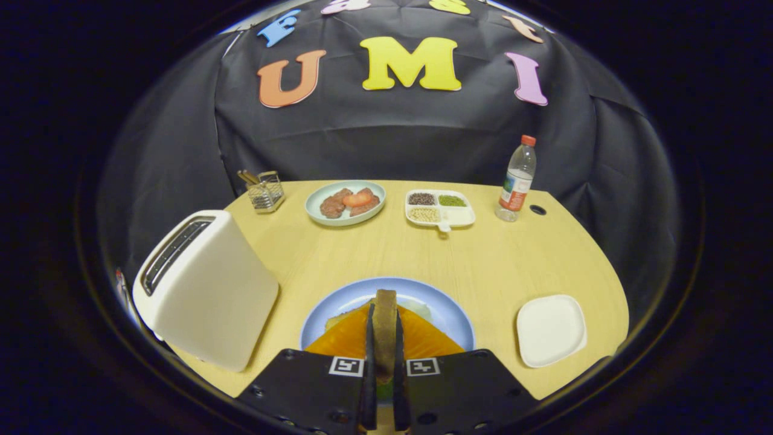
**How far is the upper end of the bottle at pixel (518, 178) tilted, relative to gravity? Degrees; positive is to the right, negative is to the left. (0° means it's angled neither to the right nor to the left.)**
1

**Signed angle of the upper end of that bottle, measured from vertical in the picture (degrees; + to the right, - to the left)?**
16

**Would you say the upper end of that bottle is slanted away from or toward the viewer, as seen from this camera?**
toward

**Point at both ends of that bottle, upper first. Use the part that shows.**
(528, 135) and (503, 220)

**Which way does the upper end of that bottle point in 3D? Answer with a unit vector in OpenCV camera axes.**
(0.02, -0.85, -0.53)

